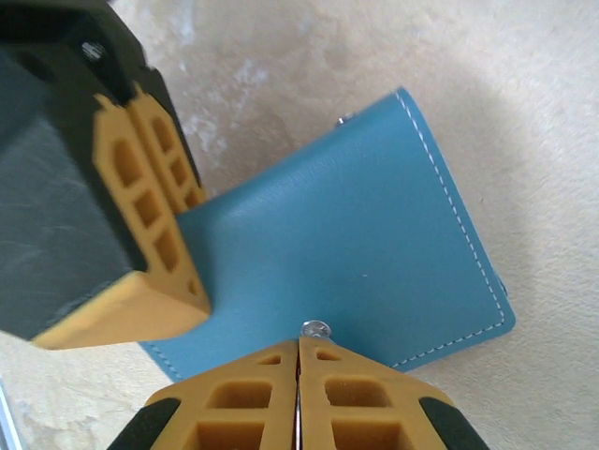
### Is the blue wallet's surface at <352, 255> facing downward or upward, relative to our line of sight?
downward

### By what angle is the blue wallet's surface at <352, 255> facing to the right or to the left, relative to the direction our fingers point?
4 degrees to the left

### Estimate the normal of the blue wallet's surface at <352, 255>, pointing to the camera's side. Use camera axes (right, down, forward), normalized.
x=-0.07, y=0.34, z=-0.94

